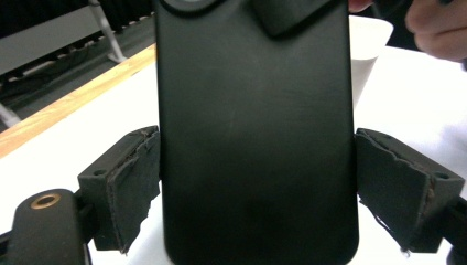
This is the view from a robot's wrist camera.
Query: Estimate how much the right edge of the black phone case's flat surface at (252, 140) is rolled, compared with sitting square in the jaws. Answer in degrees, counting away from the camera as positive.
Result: -2
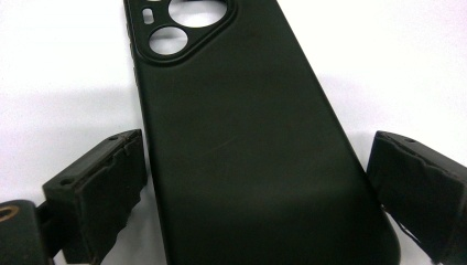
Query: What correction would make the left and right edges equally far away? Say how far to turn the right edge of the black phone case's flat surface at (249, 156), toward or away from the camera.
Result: Turn it 5 deg toward the camera
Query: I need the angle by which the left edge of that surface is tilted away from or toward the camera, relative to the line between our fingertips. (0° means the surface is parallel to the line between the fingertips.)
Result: 2 deg toward
